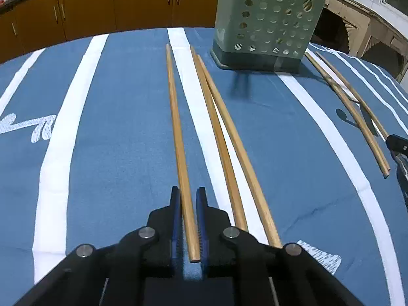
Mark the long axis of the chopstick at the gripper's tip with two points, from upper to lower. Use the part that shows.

x=167, y=44 and x=195, y=261

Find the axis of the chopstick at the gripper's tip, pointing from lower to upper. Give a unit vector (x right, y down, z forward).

x=-0.17, y=-0.78, z=0.60

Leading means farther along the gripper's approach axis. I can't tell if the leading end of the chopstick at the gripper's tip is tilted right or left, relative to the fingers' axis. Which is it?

Left.

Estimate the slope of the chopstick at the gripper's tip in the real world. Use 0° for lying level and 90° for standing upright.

3 degrees.

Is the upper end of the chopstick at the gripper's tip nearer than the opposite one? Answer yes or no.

No.

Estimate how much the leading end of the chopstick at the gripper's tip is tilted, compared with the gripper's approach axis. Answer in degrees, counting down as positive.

-34

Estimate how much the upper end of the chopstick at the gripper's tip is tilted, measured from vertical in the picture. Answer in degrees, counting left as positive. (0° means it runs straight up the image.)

7

